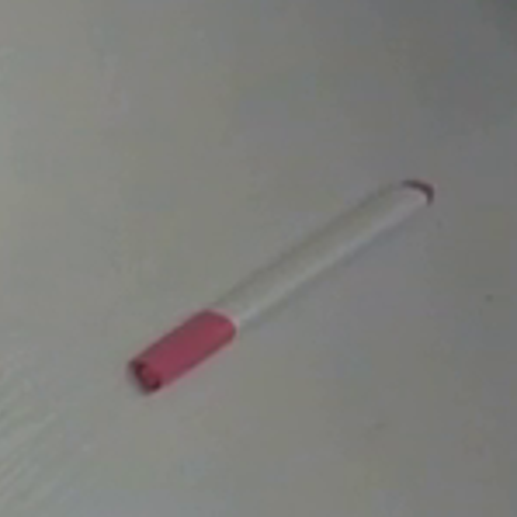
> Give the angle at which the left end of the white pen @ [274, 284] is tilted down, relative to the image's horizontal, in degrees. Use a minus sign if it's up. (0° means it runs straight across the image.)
35
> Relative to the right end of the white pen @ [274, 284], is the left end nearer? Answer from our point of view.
Yes.
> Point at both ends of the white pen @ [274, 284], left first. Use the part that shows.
[134, 380] and [426, 179]
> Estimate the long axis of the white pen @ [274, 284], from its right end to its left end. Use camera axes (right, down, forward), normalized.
(-0.63, 0.45, -0.63)
